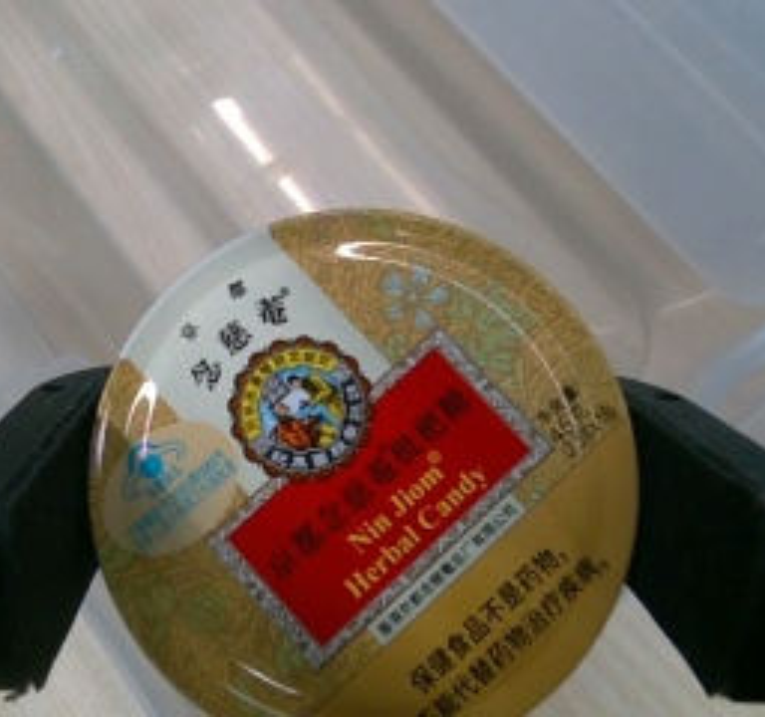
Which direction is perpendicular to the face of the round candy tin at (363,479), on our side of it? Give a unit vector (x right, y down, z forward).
[0.12, -0.11, -0.99]
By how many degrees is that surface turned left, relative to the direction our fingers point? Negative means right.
2
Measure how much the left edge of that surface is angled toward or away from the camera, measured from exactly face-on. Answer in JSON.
{"direction": "toward", "degrees": 5}
